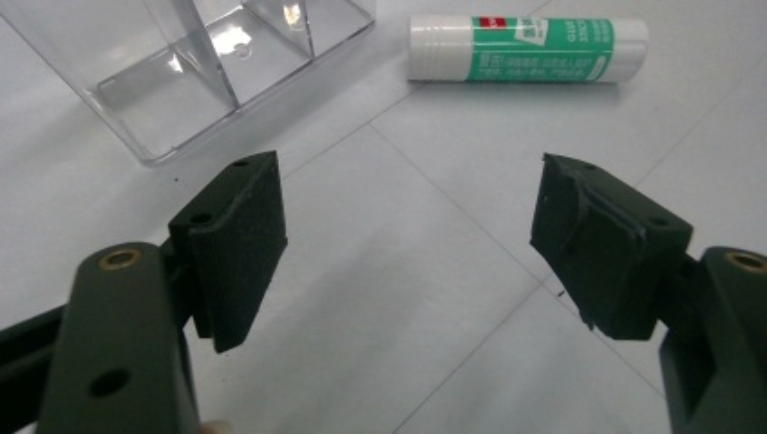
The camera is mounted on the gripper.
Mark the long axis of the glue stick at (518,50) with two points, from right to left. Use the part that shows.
(645,50) and (409,50)
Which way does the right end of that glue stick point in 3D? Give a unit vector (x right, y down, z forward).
[1.00, 0.00, -0.02]
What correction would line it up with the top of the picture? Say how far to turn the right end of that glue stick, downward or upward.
0 deg.
